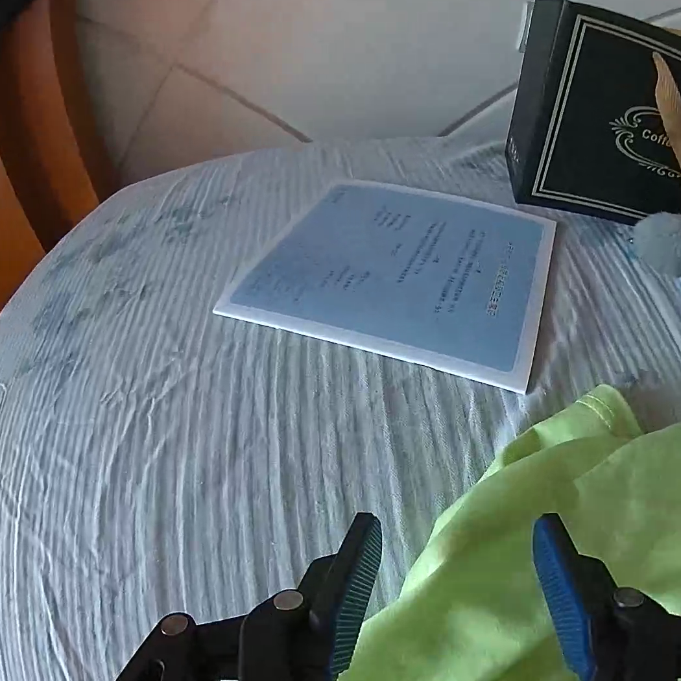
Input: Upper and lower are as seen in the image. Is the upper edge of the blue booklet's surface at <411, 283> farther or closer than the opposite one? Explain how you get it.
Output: Normal (right, down, forward): [-0.13, -0.64, -0.76]
Result: farther
